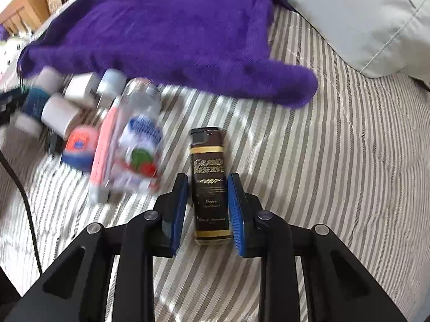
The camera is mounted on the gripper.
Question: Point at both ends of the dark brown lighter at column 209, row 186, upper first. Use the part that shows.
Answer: column 206, row 127 and column 213, row 244

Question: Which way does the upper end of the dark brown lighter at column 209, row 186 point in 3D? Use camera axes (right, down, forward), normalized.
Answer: [-0.07, -0.96, 0.26]

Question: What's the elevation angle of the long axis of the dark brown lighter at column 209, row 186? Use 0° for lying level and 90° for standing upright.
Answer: 0°

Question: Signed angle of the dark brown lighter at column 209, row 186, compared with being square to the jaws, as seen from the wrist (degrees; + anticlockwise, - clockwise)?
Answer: 5

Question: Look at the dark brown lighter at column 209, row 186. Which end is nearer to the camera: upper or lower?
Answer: lower

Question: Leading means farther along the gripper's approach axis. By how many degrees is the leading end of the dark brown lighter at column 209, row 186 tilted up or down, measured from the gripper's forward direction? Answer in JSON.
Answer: {"direction": "up", "degrees": 51}

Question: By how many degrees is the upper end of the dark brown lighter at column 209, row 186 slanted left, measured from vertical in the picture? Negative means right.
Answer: 4

